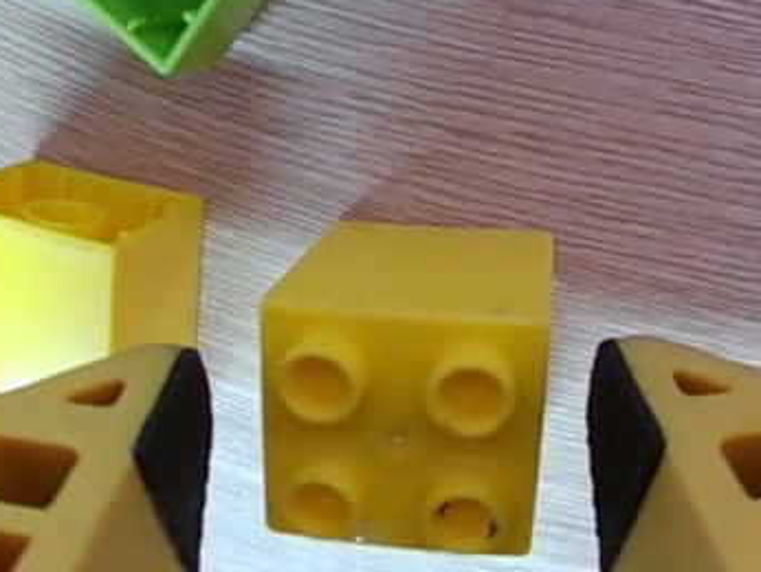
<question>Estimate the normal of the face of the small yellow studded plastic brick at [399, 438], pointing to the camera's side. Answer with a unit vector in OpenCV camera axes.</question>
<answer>x=-0.15, y=0.29, z=-0.94</answer>
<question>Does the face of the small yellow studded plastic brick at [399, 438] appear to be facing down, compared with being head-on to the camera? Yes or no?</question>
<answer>Yes</answer>
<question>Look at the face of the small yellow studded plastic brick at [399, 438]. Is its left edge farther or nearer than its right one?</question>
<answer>Farther</answer>
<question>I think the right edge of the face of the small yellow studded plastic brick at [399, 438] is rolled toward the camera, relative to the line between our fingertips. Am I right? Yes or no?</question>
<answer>Yes</answer>
